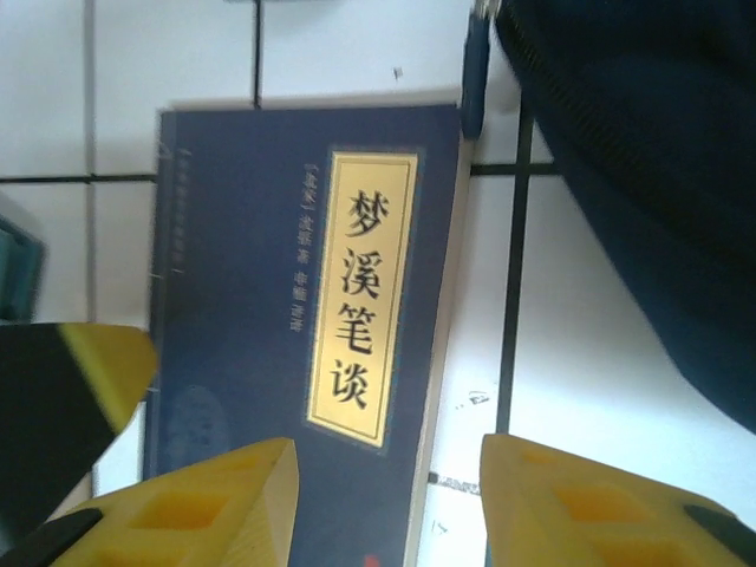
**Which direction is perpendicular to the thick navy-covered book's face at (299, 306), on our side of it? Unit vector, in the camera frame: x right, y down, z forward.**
[-0.44, 0.05, -0.90]

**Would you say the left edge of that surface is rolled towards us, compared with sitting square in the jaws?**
no

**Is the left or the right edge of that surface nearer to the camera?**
the right edge

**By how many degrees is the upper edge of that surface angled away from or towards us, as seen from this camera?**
6 degrees towards us

